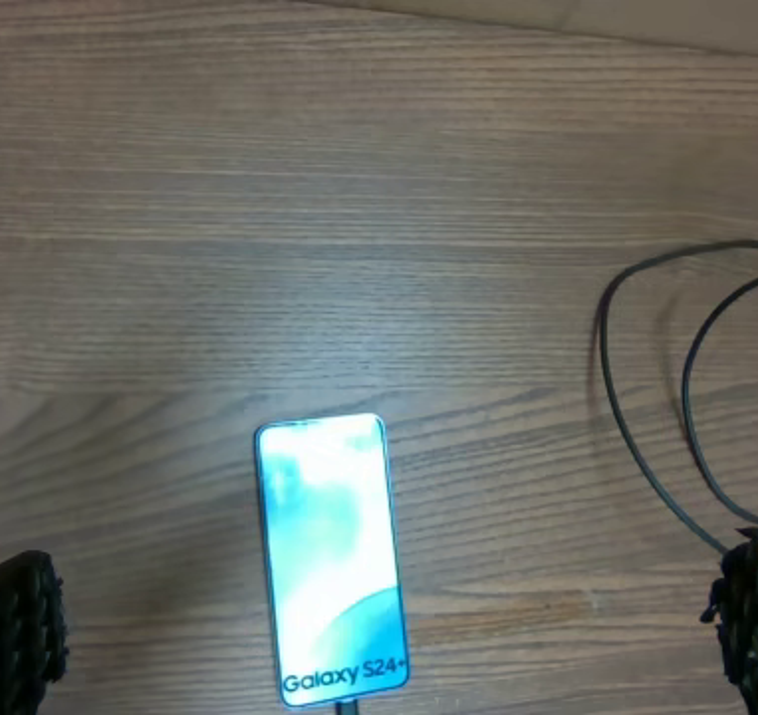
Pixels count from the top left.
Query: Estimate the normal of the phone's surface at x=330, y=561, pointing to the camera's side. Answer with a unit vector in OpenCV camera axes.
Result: (0.22, -0.11, -0.97)
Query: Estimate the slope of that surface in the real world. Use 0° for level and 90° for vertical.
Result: 1 degree
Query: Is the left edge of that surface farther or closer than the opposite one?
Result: Closer
